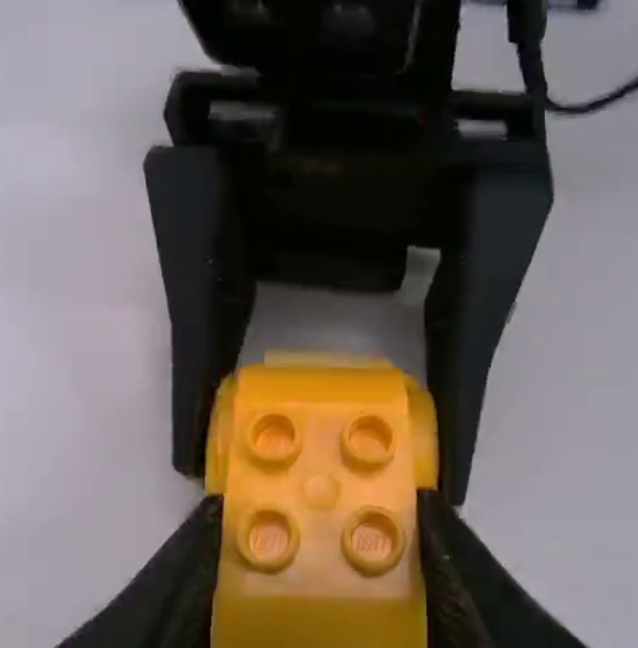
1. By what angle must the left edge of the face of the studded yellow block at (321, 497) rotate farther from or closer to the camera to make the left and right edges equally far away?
Turn it 1° farther from the camera.
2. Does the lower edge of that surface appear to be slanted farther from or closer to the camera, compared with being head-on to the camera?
Closer to the camera.
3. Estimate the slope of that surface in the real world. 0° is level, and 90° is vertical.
3°.
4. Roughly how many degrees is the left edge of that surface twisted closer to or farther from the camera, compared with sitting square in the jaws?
1° closer to the camera.
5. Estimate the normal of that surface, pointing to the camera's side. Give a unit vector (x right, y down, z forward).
[0.01, -0.56, -0.83]
